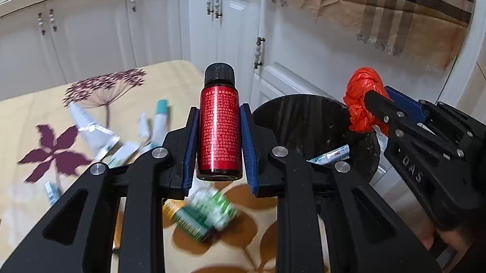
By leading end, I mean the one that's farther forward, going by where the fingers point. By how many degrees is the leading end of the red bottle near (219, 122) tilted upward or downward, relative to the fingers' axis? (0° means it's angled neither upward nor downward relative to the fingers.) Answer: up by 31 degrees
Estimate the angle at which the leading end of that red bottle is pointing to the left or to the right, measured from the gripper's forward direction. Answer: 0 degrees
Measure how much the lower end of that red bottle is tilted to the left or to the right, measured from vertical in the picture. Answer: 0 degrees
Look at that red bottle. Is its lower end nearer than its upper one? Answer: yes
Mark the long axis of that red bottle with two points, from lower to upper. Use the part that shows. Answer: (219, 180) and (218, 62)
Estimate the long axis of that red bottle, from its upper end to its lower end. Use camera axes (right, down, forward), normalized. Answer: (0.07, 0.92, -0.38)
